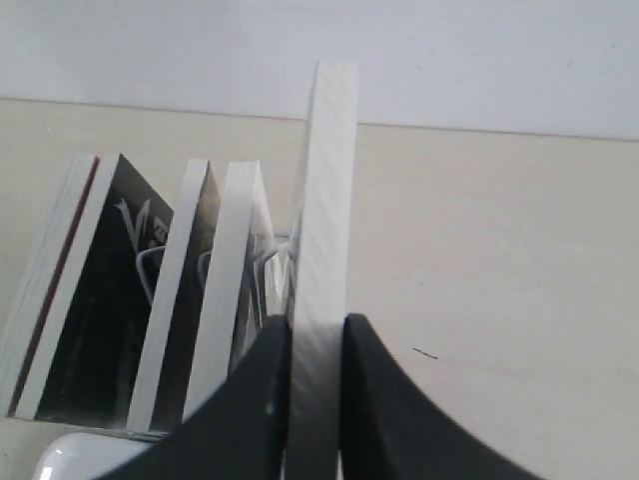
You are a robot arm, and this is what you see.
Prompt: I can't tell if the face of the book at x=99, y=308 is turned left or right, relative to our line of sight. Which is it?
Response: Right

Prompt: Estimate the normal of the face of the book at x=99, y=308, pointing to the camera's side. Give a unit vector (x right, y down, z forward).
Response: [0.98, 0.06, -0.18]

